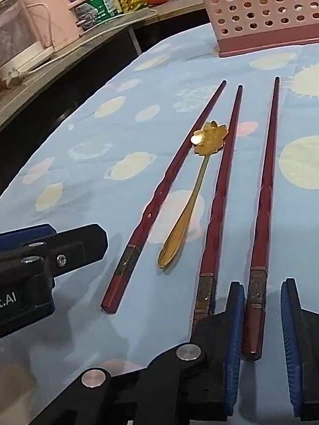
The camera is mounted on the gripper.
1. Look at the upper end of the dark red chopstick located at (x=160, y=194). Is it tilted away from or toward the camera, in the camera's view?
Away
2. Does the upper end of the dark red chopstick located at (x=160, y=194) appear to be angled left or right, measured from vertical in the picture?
Right
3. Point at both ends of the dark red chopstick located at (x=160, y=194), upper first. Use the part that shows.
(x=225, y=80) and (x=106, y=313)
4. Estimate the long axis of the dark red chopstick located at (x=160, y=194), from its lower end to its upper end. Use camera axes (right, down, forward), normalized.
[0.37, -0.75, 0.54]
